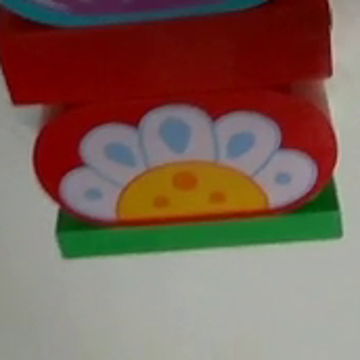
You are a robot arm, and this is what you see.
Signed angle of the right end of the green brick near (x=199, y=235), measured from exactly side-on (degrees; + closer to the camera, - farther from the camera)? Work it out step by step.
Ends: right (x=342, y=225); left (x=57, y=244)
Axis, left to right (right, down, forward): (0.99, -0.08, -0.10)
Result: 5

